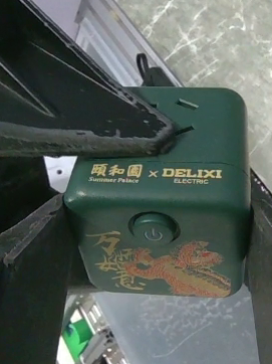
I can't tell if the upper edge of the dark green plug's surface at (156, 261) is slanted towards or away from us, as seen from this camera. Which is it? towards
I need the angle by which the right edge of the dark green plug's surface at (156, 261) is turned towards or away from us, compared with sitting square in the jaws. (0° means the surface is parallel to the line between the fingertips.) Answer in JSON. {"direction": "towards", "degrees": 4}
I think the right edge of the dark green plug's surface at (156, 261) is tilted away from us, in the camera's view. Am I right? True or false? false
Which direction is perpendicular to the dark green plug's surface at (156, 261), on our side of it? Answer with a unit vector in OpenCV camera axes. (-0.15, 0.70, -0.70)
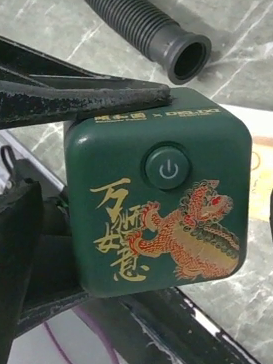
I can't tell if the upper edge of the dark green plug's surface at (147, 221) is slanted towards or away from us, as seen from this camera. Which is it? towards
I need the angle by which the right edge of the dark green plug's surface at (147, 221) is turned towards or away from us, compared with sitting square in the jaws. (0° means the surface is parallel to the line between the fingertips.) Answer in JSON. {"direction": "away", "degrees": 12}
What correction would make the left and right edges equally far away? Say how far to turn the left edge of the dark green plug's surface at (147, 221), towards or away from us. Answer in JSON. {"turn": "away", "degrees": 9}
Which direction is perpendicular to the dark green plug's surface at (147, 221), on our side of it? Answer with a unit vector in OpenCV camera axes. (0.12, 0.34, -0.93)
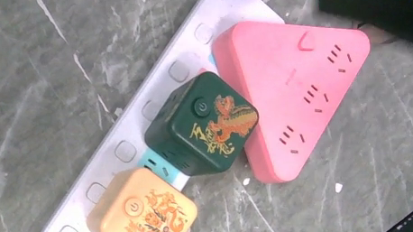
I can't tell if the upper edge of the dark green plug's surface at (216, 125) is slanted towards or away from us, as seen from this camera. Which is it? away
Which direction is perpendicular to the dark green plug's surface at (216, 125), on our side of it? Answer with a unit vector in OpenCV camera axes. (0.45, -0.22, -0.87)
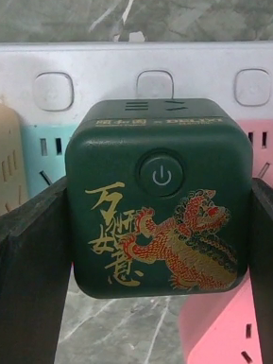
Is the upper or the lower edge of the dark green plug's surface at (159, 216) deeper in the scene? the lower edge
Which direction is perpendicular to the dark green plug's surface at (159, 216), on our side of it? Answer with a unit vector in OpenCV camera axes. (-0.01, 0.34, -0.94)
